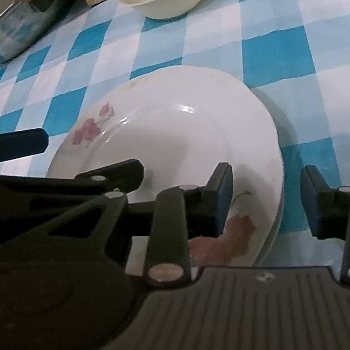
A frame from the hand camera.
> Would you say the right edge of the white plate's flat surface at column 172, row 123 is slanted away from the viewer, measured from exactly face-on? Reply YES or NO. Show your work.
Normal (right, down, forward): (-0.61, -0.34, -0.71)
Result: NO
